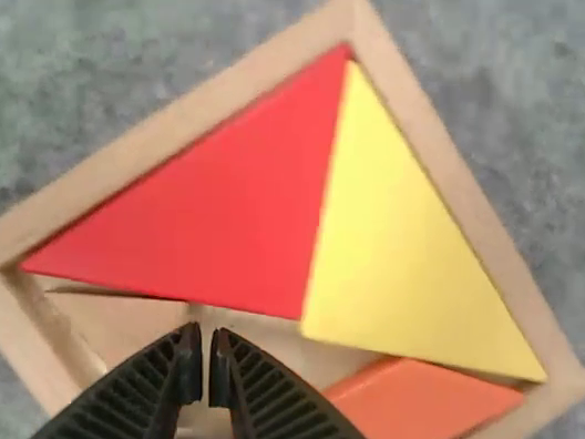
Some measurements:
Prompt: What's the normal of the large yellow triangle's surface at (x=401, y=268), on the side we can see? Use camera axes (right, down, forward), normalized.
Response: x=0.23, y=-0.02, z=-0.97

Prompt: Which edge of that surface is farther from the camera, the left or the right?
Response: the right edge

